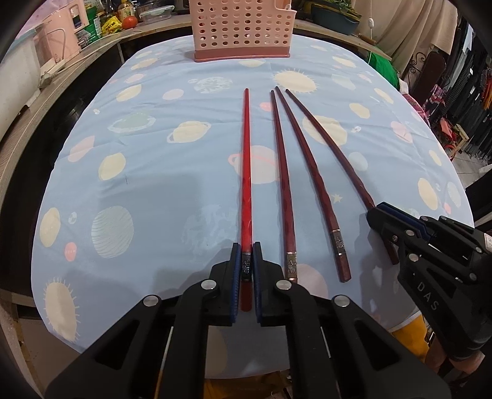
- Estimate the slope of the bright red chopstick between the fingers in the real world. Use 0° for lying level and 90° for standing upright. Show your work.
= Ends: lower (246, 311); upper (246, 88)
Axis, upper to lower (right, down, forward): [0.00, 0.88, -0.47]
Up: [0.03, -0.44, -0.90]
Result: 2 degrees
